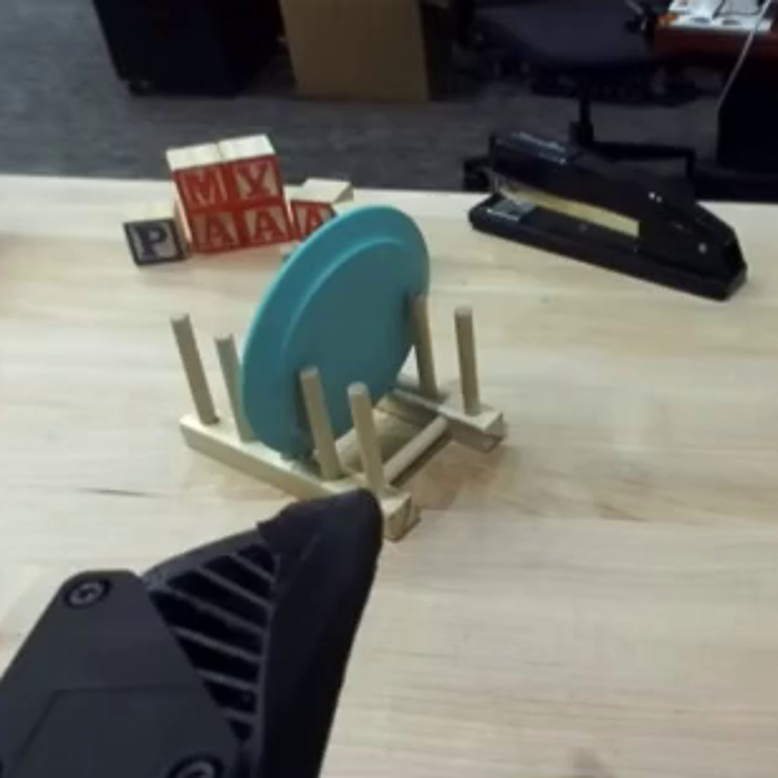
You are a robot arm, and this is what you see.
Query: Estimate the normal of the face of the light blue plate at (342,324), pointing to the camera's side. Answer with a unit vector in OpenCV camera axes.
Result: (0.74, 0.41, -0.54)
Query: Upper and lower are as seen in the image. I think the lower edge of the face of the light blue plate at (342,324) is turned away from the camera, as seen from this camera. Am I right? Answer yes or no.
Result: Yes.
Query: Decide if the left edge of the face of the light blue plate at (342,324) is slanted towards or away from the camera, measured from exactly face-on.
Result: Towards.
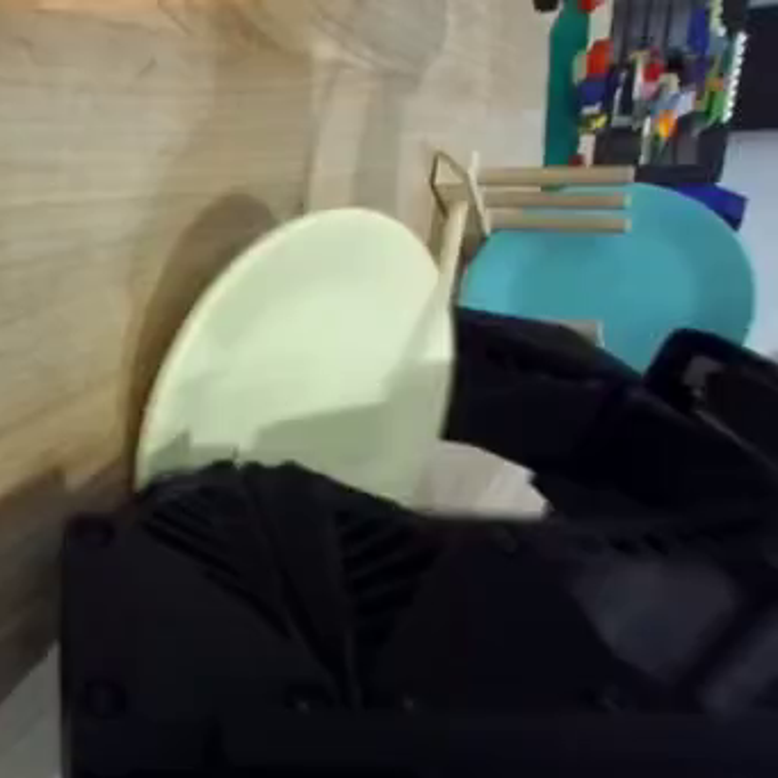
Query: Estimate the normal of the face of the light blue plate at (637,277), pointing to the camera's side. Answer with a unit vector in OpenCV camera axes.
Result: (-0.14, -0.08, -0.99)
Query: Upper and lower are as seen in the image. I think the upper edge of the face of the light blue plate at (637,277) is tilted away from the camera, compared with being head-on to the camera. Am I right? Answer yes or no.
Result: Yes.
